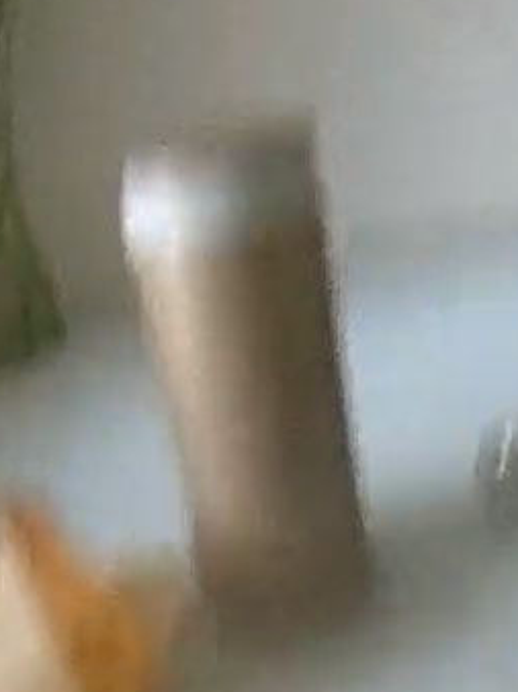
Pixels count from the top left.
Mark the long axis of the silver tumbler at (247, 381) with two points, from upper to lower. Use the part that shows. (221, 131) and (287, 633)
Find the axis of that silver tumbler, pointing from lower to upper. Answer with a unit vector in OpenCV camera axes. x=-0.15, y=-0.93, z=-0.33
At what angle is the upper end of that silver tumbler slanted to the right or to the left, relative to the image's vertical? Left by 8°
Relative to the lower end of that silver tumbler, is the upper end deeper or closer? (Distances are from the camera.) Closer
